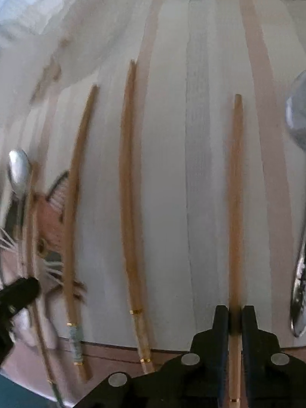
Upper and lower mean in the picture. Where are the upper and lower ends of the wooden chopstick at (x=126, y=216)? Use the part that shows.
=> (x=135, y=60) and (x=151, y=372)
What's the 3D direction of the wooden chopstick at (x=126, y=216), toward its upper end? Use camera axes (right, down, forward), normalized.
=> [-0.07, -0.97, 0.22]
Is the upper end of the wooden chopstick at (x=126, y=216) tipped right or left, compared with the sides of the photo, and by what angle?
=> left by 3 degrees
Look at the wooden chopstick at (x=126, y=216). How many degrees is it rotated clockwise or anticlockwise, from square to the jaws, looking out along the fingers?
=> anticlockwise by 7 degrees
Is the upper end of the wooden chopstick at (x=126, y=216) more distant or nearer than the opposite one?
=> more distant
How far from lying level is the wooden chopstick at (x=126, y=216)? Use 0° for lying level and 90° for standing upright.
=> 2 degrees
